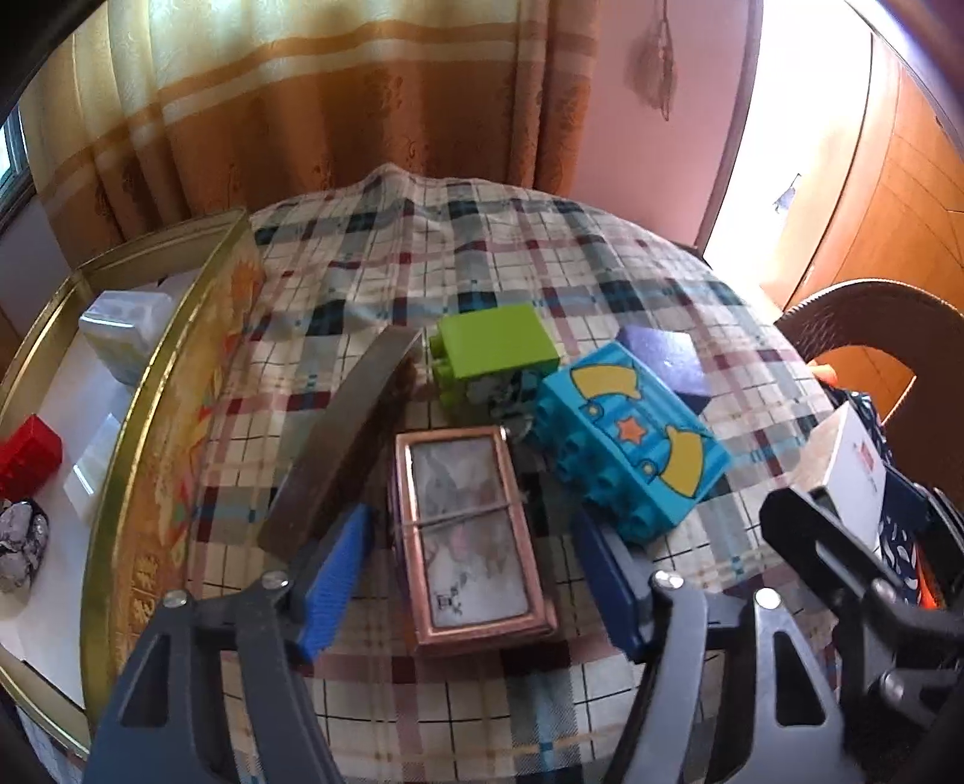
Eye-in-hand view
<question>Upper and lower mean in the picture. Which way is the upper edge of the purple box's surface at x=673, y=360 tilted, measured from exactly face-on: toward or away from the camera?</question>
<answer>away</answer>
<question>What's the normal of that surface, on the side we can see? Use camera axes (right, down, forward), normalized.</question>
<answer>[0.03, -0.61, -0.79]</answer>
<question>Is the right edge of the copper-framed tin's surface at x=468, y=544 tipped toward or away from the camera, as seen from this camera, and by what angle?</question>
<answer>away by 1°</answer>
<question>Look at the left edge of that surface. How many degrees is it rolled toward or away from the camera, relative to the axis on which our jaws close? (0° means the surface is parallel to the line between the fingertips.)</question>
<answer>toward by 1°</answer>
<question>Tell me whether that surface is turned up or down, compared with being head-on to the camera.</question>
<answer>up</answer>
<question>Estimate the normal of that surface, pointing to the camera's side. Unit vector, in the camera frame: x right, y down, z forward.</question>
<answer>[0.05, -0.63, -0.78]</answer>
